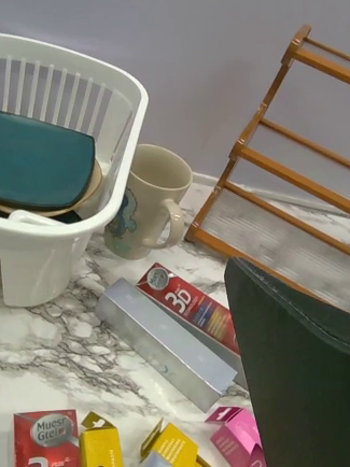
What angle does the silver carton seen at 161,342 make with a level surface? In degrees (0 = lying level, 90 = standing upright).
1°

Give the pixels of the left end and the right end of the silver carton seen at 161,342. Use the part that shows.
105,291 and 221,396

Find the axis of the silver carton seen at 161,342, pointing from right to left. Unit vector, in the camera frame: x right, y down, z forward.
(-0.77, -0.60, 0.22)

